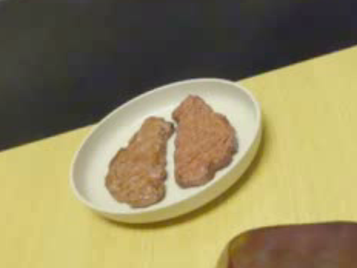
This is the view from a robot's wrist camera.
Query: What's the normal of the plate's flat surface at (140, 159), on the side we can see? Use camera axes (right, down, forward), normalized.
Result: (-0.40, -0.71, -0.58)
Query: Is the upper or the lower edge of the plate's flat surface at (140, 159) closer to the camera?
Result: The lower edge
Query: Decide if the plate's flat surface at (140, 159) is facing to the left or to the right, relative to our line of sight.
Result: To the left
